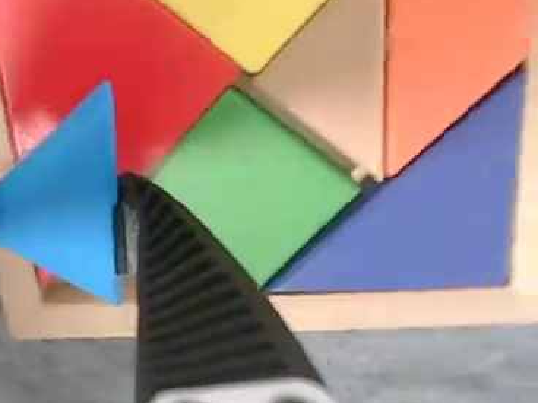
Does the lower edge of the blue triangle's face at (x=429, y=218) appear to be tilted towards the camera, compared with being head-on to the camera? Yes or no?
No.
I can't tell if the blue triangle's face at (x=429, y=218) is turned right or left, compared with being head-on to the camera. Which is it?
Right.
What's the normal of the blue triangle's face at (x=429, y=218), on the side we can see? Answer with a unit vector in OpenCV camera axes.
[0.13, 0.46, -0.88]
